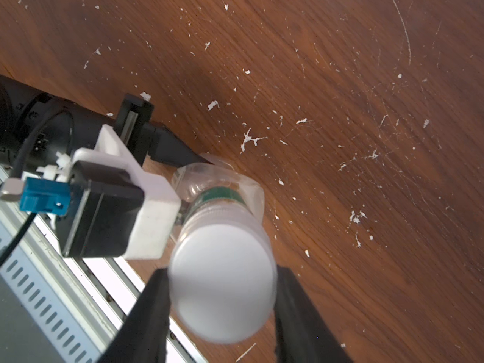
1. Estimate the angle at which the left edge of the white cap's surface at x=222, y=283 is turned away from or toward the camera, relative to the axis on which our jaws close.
1 degree away from the camera.
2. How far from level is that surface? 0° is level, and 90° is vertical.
6 degrees.
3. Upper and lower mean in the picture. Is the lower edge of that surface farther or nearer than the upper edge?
Farther.
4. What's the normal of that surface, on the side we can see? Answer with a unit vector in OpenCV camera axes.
x=0.09, y=0.19, z=-0.98
